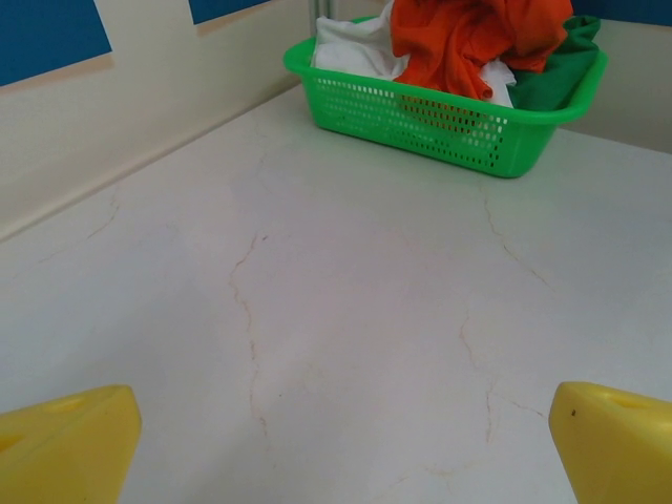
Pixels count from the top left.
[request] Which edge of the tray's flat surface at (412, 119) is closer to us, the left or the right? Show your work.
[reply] Normal (right, down, forward): (-0.50, 0.74, -0.44)
Result: the right edge
